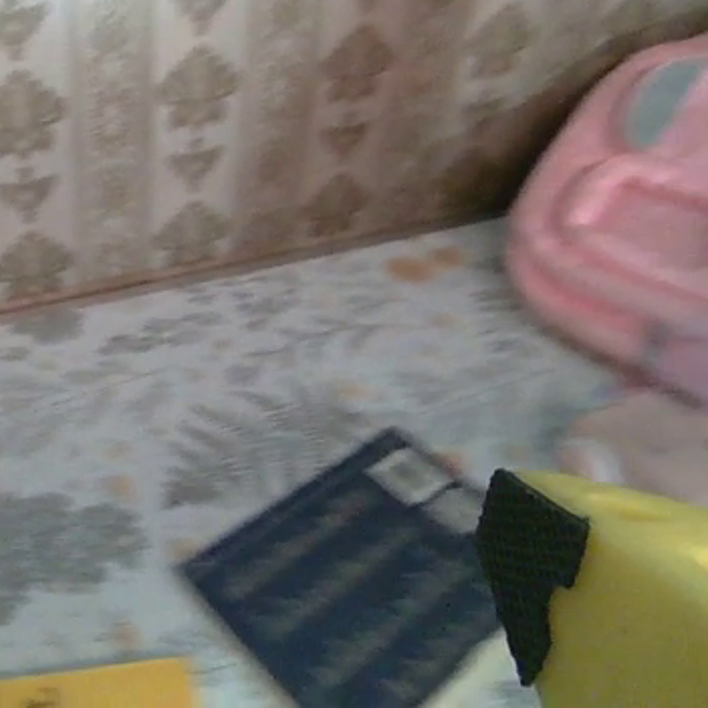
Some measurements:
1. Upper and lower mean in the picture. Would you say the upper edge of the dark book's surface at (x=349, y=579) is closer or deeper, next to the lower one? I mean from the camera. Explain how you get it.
Normal (right, down, forward): x=0.09, y=-0.79, z=-0.60
Result: Deeper
